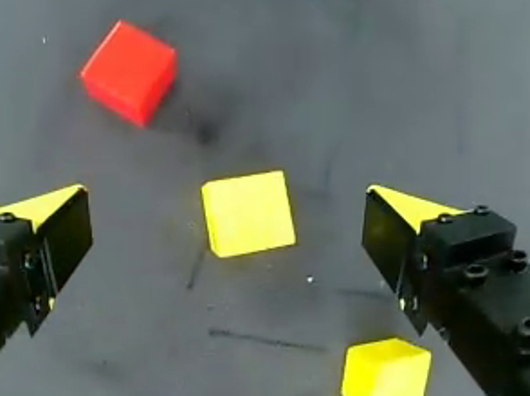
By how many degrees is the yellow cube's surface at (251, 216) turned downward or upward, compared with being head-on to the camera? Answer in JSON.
{"direction": "up", "degrees": 1}

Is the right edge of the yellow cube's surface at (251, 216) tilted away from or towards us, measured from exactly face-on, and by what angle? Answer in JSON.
{"direction": "away", "degrees": 11}

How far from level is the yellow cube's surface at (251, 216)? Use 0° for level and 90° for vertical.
1 deg

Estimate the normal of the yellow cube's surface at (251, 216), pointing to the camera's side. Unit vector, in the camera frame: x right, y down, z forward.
x=0.23, y=-0.08, z=-0.97

